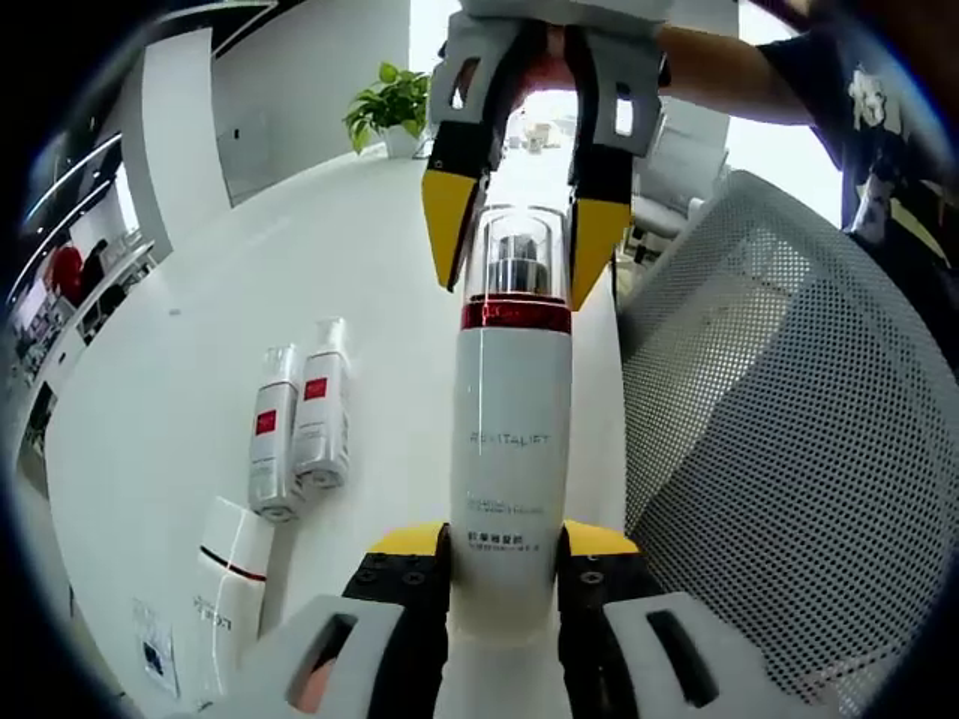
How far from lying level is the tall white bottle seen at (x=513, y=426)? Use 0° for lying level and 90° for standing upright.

34 deg

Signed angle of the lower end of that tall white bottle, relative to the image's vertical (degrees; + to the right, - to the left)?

-3

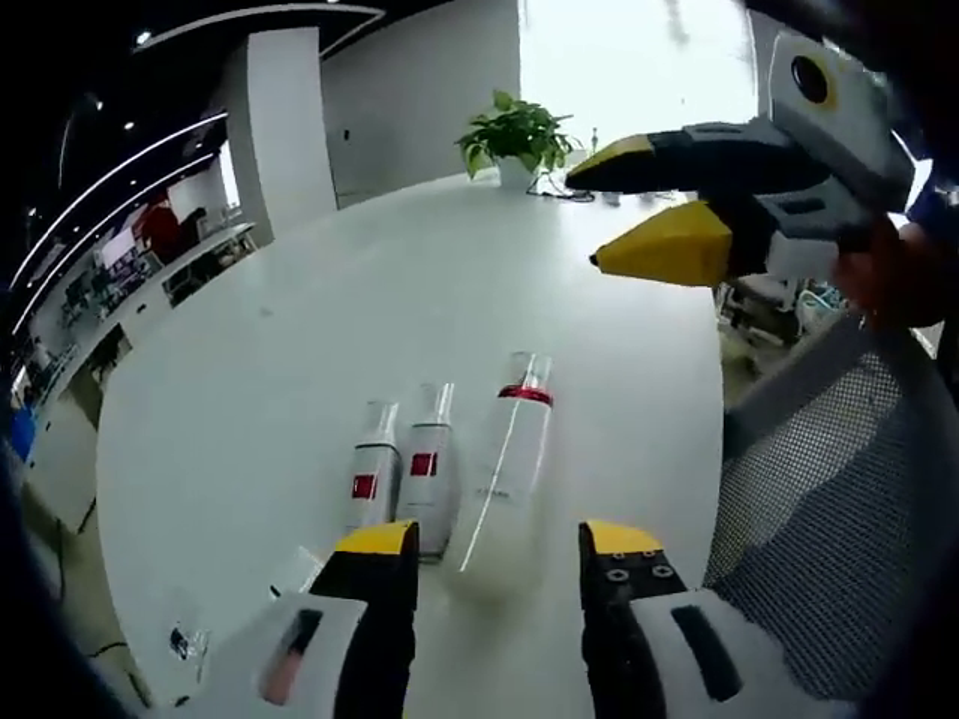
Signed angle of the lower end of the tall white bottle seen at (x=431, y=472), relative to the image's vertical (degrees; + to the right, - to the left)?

0

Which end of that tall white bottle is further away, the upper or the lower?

the upper end

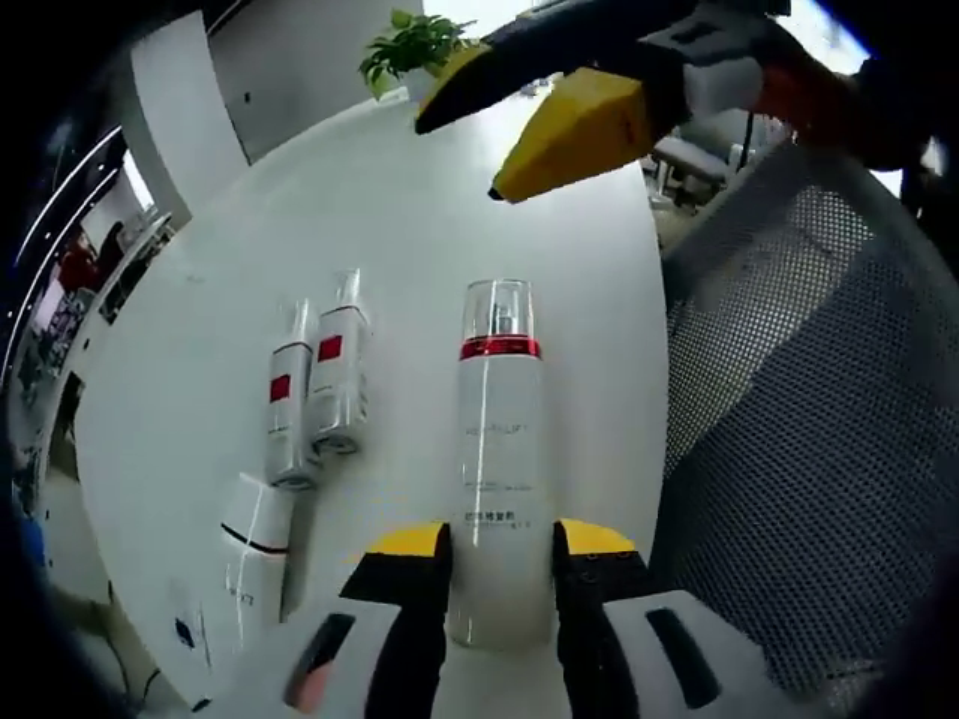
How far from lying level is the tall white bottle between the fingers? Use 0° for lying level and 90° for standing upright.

3 deg

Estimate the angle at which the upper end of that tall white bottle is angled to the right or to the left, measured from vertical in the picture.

to the left by 1 deg

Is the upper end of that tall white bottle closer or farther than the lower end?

farther

